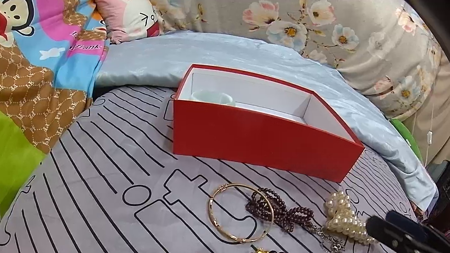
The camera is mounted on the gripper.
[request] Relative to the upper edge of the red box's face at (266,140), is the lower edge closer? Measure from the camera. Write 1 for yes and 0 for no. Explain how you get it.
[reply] Normal (right, down, forward): x=0.02, y=0.51, z=-0.86
Result: 0
